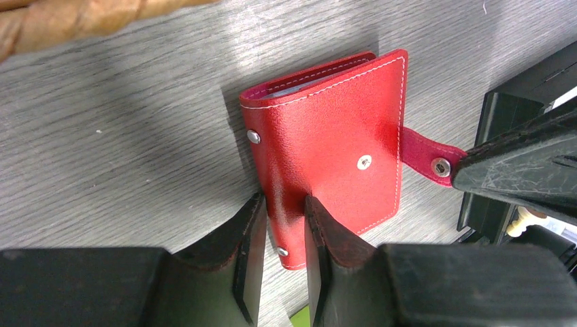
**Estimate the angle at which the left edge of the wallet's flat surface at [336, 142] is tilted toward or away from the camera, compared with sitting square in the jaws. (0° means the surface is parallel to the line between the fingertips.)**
28° toward

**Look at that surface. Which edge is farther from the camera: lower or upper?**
Lower

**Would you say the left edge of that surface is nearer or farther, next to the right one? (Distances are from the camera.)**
Nearer

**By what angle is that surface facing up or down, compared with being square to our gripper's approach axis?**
20° up

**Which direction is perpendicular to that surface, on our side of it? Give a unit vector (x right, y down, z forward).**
x=0.47, y=0.44, z=-0.76

